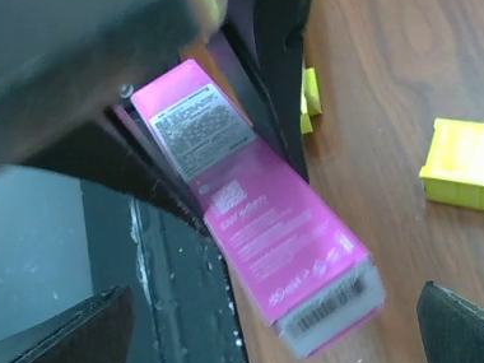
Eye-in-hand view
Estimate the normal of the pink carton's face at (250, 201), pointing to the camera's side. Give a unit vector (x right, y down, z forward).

(-0.39, -0.63, -0.67)

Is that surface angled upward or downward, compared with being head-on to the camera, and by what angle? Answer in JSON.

{"direction": "up", "degrees": 41}

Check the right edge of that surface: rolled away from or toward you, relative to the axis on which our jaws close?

Toward.

